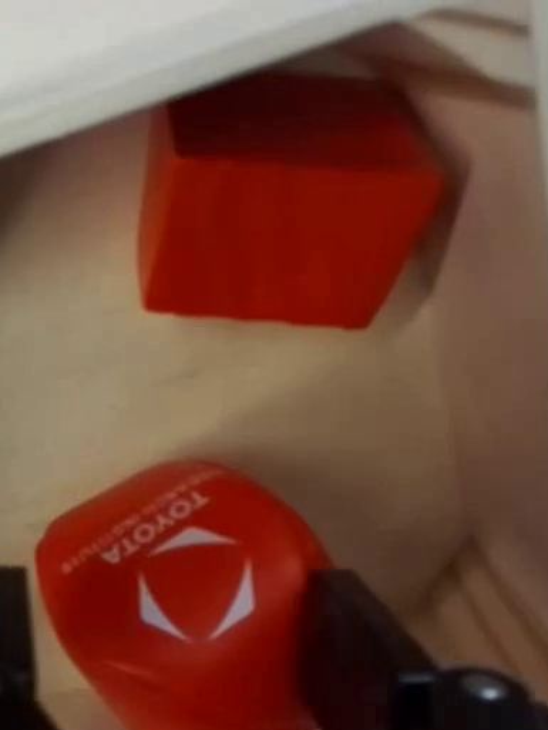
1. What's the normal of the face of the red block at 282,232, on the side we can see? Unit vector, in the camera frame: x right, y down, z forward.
(0.13, 0.67, -0.74)
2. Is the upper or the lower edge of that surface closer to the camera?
Upper.
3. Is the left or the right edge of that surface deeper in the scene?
Right.
